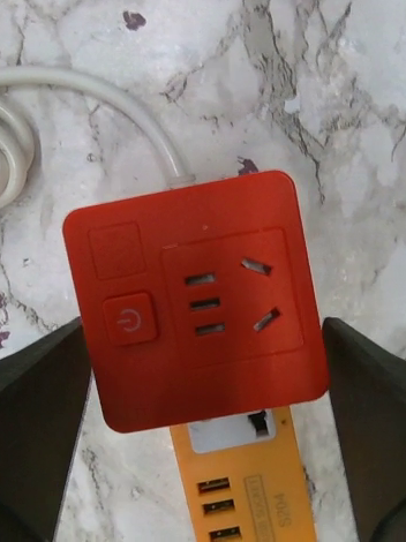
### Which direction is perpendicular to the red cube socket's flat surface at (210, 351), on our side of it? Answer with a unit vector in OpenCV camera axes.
(-0.07, 0.09, -0.99)

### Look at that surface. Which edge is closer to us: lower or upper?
upper

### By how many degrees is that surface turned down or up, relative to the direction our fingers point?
up by 45 deg

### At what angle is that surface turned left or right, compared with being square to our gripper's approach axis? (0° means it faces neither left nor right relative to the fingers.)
left by 1 deg

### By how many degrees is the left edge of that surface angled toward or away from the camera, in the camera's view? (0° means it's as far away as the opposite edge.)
away by 3 deg

